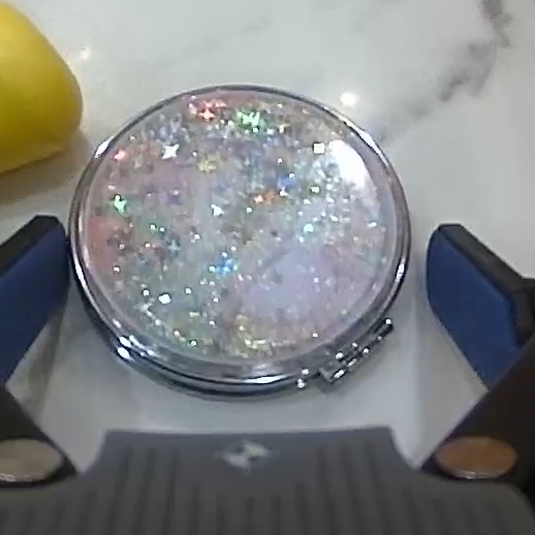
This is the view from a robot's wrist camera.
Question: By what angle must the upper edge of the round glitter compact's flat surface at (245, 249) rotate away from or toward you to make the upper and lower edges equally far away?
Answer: Turn it toward me by 25 deg

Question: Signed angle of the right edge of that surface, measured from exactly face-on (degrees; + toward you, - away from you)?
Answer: -1

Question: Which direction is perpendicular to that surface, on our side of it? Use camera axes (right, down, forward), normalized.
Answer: (0.04, -0.40, -0.92)

